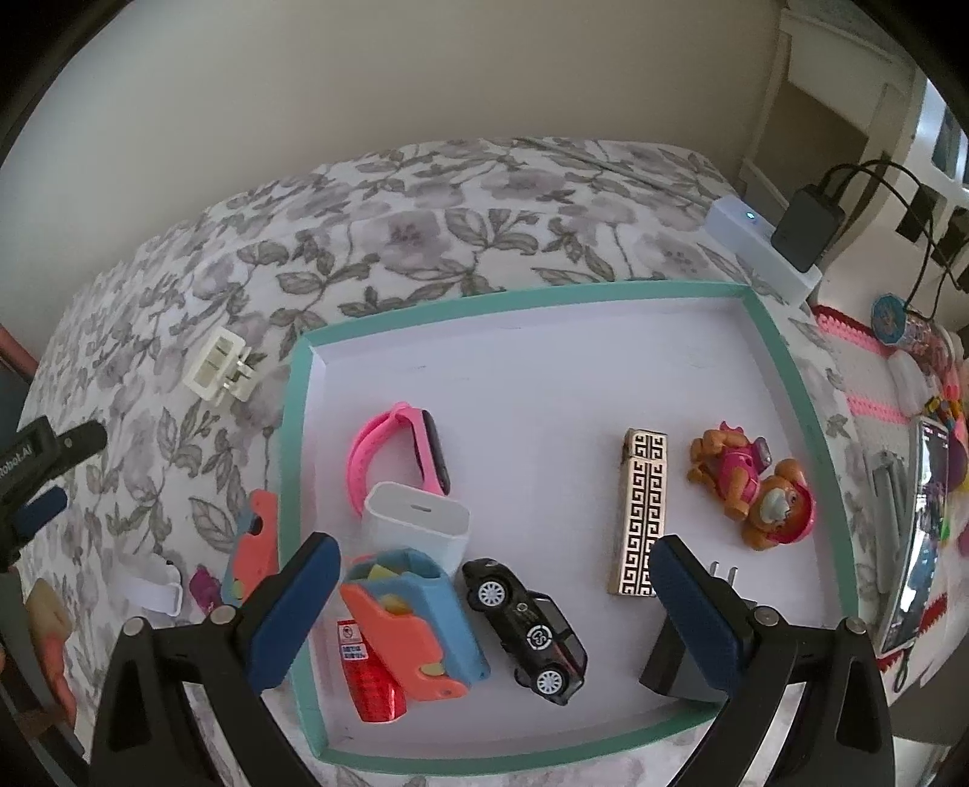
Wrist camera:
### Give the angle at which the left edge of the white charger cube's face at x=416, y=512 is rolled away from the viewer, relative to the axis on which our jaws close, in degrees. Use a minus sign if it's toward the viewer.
-16

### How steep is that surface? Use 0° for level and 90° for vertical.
50°

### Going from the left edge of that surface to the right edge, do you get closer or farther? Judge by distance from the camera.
Farther

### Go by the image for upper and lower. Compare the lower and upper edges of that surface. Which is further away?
The upper edge

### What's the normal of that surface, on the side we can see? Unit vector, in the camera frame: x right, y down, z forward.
[0.28, -0.93, -0.26]

